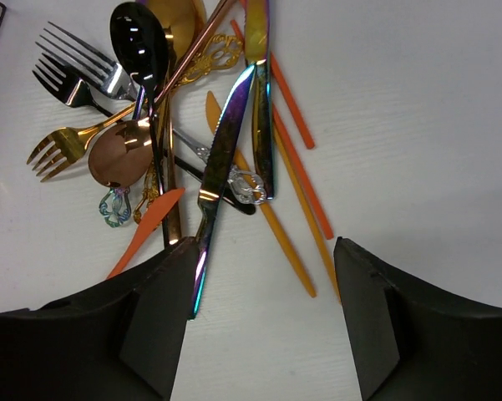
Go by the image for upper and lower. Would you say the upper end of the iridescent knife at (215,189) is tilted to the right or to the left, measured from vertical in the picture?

to the right

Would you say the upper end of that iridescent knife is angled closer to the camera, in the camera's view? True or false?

true

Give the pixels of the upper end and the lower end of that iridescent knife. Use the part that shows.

(241,60) and (189,318)

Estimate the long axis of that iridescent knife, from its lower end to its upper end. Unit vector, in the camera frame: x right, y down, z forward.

x=0.21, y=-0.96, z=-0.20

